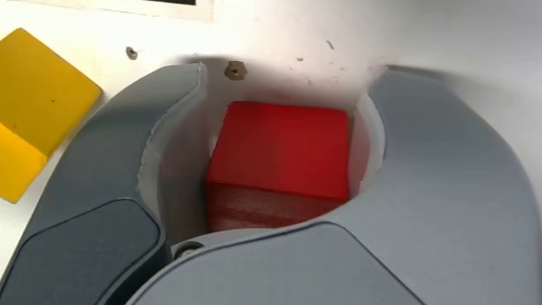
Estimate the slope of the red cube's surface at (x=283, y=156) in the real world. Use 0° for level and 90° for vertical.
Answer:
89°
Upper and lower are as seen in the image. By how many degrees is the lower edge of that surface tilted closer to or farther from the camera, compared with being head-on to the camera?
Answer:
closer by 46°
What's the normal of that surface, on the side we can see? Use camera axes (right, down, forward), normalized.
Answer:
(0.03, -0.72, -0.69)
